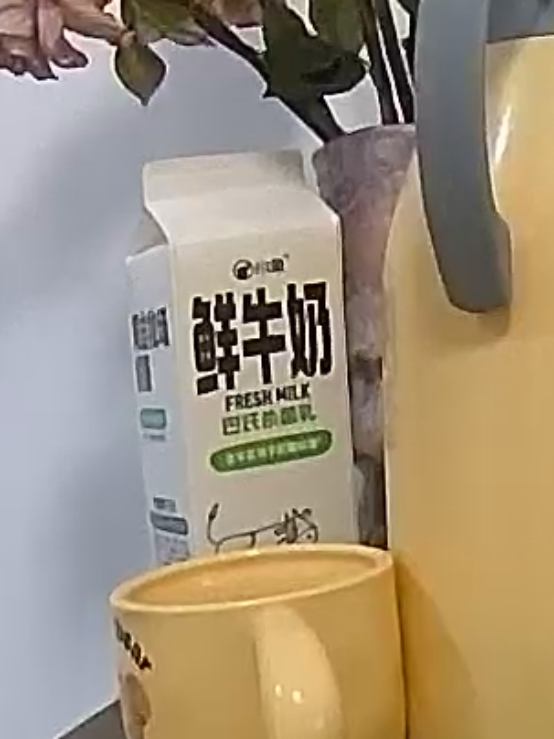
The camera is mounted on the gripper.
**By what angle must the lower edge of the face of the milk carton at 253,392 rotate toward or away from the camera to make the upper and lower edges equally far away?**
Turn it away from the camera by 1°.

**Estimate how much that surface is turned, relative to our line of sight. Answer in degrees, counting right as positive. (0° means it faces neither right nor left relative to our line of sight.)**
17

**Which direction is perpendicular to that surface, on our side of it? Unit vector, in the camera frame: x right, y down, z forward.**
[0.30, -0.03, -0.95]

